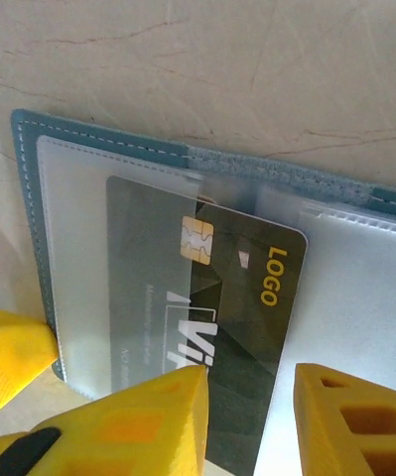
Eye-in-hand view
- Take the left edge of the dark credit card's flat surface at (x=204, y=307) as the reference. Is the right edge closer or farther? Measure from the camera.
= Closer.
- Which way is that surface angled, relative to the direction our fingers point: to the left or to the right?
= Left.
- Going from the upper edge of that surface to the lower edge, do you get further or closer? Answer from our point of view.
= Further.
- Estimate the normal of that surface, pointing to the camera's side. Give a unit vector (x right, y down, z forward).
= [-0.50, 0.35, -0.80]
